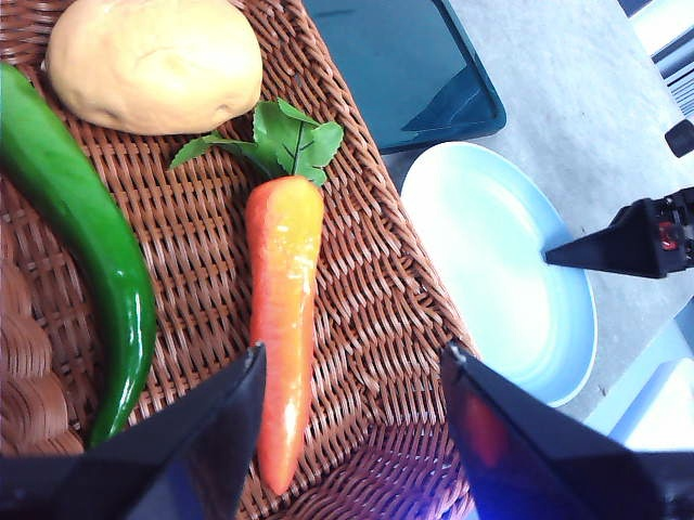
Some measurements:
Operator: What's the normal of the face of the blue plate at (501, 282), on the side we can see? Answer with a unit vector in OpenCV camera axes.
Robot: x=0.53, y=-0.35, z=-0.77
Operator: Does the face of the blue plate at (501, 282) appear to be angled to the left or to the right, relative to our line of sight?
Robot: to the right
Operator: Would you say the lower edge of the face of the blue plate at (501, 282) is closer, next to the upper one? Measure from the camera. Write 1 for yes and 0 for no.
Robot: 1
